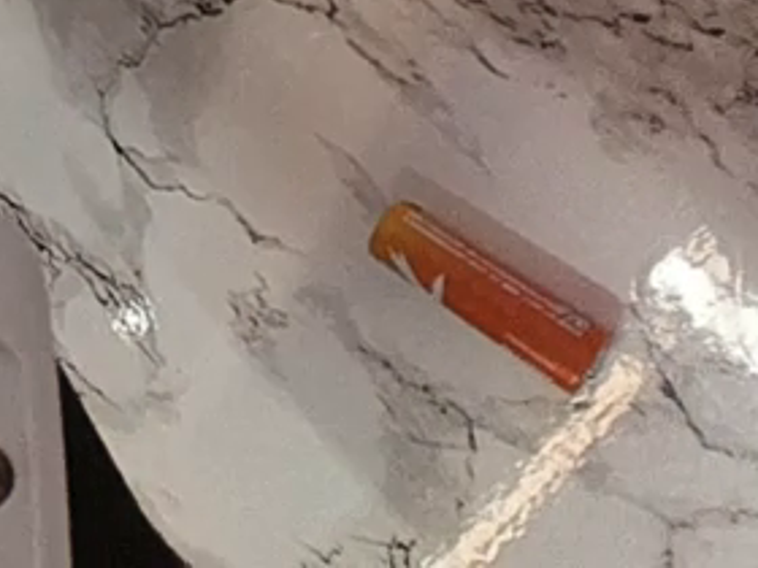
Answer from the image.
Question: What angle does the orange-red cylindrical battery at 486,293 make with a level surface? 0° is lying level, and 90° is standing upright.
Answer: 1 deg.

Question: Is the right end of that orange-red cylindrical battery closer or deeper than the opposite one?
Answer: Closer.

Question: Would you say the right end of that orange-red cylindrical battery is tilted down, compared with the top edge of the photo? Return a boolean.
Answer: True

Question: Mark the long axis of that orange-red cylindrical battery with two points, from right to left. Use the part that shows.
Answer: 593,367 and 380,220

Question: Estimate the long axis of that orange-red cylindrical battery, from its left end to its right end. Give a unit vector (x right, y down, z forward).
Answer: (0.77, 0.56, -0.32)

